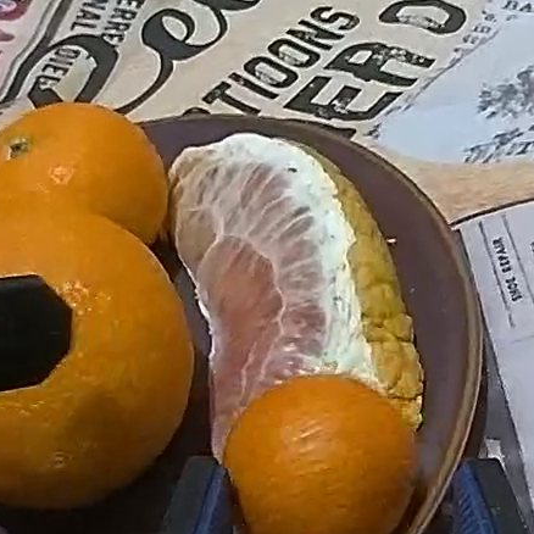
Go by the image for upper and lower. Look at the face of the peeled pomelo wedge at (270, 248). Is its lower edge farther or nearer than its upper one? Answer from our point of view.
Nearer.
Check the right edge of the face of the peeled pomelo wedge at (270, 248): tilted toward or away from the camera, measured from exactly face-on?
Toward.
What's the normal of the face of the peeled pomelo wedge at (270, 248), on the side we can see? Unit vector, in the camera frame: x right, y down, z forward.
x=-0.66, y=-0.41, z=-0.63
